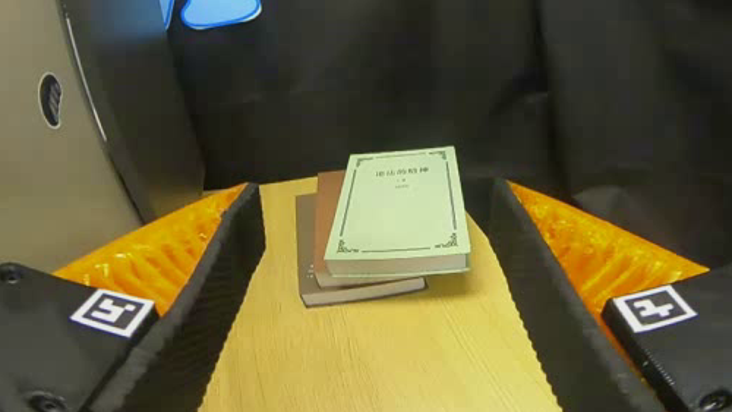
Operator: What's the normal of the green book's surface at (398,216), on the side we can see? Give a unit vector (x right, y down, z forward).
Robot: x=-0.26, y=-0.67, z=-0.70
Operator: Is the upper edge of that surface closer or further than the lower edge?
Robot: Further
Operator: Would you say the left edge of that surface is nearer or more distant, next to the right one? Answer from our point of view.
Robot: More distant
